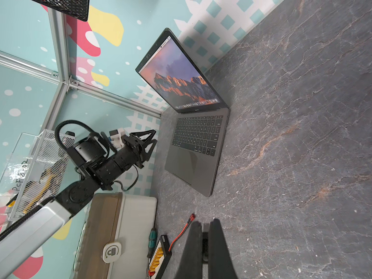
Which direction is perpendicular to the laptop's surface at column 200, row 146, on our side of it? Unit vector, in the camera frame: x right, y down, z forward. (-0.86, -0.25, -0.44)
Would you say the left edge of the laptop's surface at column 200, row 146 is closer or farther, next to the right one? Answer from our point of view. Farther.
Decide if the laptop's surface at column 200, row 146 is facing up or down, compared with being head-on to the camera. Up.
